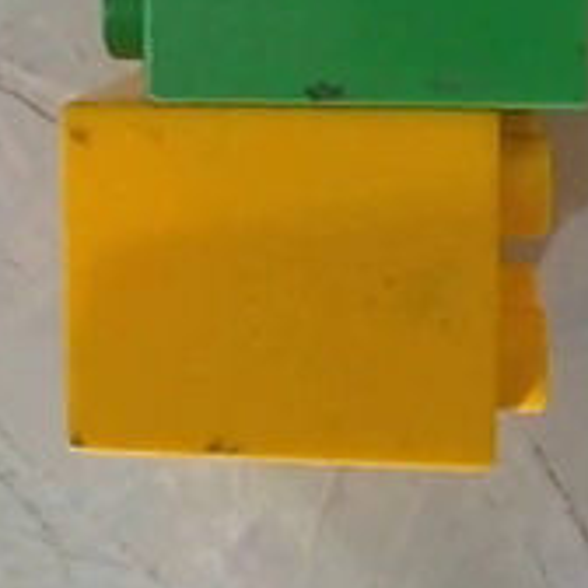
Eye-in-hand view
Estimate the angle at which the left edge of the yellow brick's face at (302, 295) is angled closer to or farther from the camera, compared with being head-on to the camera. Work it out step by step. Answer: Normal (right, down, forward): x=-0.13, y=0.21, z=-0.97
Result: 7° farther
